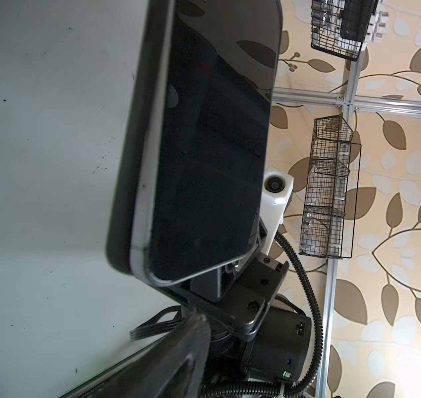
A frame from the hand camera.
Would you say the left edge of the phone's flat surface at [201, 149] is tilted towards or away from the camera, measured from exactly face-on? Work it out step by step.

Normal (right, down, forward): [0.74, 0.13, -0.66]
Result: towards

